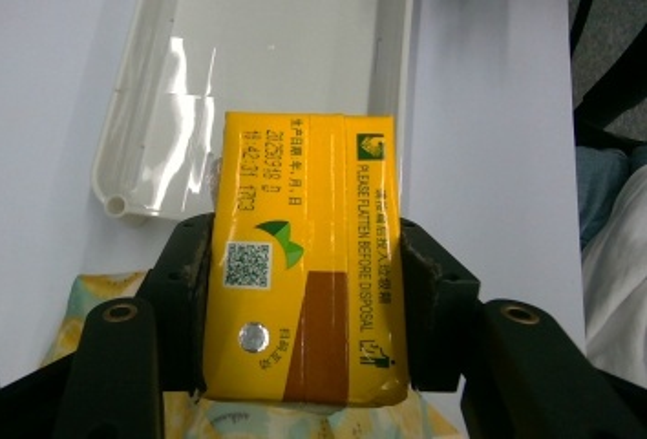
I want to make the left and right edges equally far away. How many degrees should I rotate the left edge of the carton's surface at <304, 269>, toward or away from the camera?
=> turn it 5 deg away from the camera
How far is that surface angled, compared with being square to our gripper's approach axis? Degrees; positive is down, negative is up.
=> -38
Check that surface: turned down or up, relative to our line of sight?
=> up
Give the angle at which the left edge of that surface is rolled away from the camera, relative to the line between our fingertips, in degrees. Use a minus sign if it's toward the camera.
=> 1
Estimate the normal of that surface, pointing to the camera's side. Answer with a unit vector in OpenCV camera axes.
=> (0.12, -0.34, -0.93)
